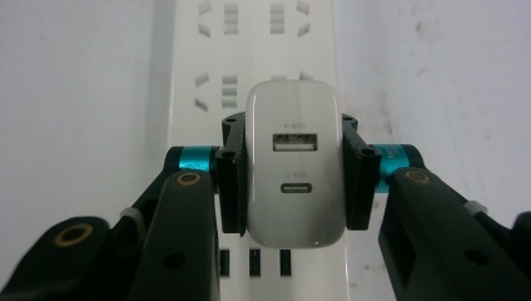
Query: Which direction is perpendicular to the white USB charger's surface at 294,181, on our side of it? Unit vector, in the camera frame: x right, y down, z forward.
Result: (-0.01, -0.10, -1.00)
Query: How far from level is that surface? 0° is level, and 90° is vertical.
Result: 6 degrees
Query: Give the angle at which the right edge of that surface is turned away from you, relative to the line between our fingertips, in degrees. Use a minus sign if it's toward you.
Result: -1
